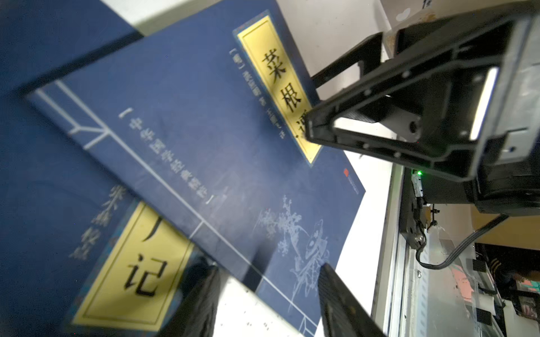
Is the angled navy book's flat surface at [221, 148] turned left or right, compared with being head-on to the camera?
Right
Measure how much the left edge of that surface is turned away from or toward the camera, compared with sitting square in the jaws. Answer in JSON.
{"direction": "toward", "degrees": 39}
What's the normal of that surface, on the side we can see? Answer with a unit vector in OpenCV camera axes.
(0.63, -0.06, -0.77)
